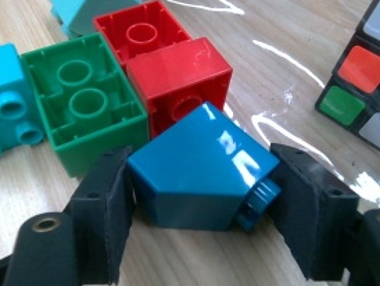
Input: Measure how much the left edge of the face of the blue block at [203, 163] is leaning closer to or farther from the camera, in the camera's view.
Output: 7° closer to the camera
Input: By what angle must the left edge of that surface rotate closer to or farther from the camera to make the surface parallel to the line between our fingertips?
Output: turn it 1° farther from the camera
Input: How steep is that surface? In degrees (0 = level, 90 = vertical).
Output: 2°
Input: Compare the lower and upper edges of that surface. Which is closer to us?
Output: the lower edge
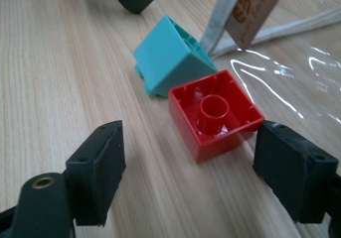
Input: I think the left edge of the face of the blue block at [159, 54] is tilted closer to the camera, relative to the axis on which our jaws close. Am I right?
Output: nope
